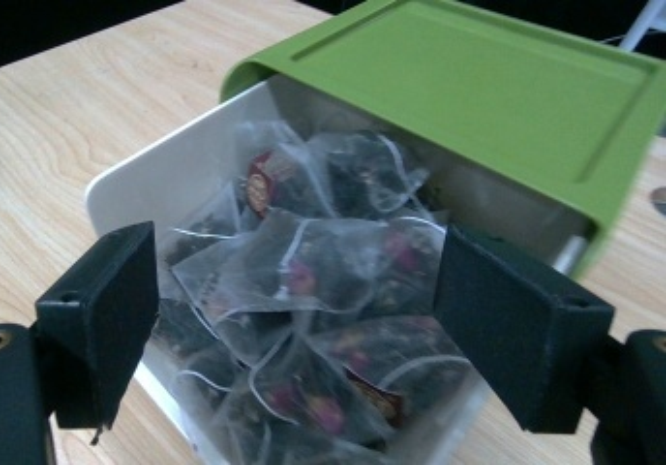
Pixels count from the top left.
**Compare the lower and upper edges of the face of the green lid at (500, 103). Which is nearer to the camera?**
lower

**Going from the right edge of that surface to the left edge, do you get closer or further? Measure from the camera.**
closer

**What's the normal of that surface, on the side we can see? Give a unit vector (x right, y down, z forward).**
[0.15, -0.68, -0.72]

